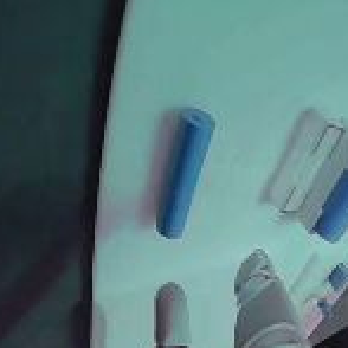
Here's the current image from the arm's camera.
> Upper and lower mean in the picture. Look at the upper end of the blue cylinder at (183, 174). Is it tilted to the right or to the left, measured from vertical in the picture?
right
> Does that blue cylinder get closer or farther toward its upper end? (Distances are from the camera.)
closer
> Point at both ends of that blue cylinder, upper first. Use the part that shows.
(199, 110) and (168, 238)
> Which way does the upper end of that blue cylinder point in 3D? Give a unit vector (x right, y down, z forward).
x=0.23, y=-0.84, z=-0.49
